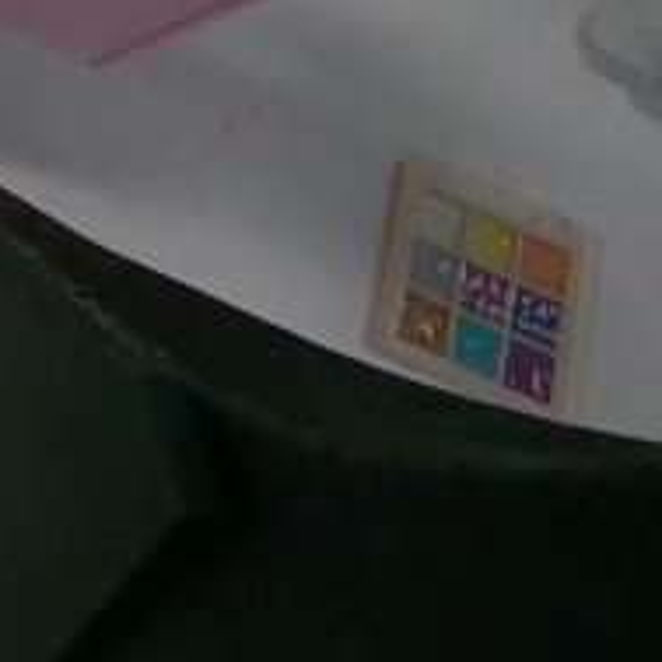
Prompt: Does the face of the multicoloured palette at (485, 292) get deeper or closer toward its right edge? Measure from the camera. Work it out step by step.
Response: Normal (right, down, forward): (0.60, -0.13, -0.79)
Result: deeper

